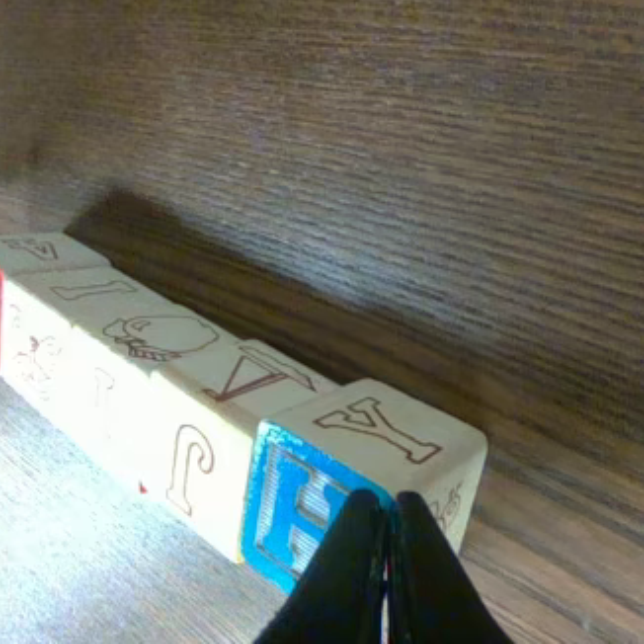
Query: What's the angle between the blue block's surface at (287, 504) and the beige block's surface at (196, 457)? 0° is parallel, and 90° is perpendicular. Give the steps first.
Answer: Normal (right, down, forward): x=-0.63, y=0.10, z=-0.77
Other normal: x=-0.65, y=0.10, z=-0.76
Result: 1°
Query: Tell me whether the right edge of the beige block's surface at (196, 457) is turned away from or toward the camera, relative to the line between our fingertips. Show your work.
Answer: Normal (right, down, forward): x=-0.65, y=0.10, z=-0.76
Line between the fingertips: x=1.00, y=0.01, z=-0.10
Result: toward
